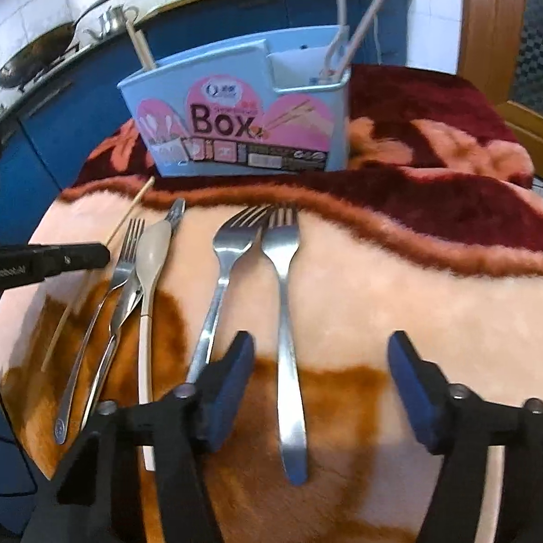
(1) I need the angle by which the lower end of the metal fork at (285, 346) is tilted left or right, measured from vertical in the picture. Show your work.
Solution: Ends: lower (298, 484); upper (279, 204)
Result: 4 degrees right
